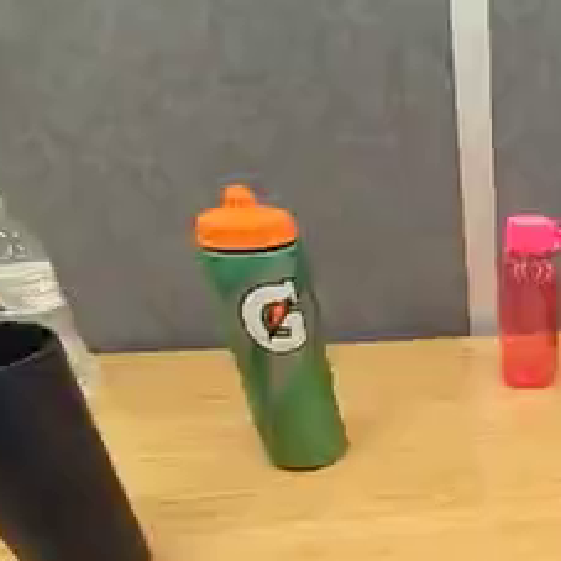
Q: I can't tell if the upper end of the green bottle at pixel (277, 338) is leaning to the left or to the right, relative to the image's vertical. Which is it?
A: To the left
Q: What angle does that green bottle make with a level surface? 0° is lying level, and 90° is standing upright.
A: 89 degrees
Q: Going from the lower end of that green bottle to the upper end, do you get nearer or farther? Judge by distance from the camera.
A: Nearer
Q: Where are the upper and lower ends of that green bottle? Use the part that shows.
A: (235, 186) and (313, 467)
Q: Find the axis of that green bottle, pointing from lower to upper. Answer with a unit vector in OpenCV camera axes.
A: (-0.17, -0.96, -0.24)
